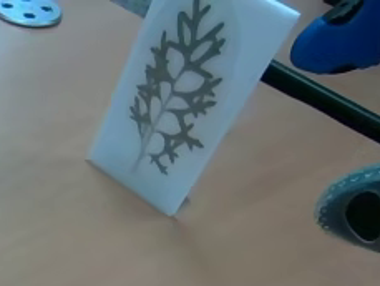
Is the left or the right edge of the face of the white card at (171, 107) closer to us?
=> right
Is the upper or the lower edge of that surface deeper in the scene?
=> lower
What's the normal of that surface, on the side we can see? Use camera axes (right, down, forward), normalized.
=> [-0.48, 0.27, -0.83]
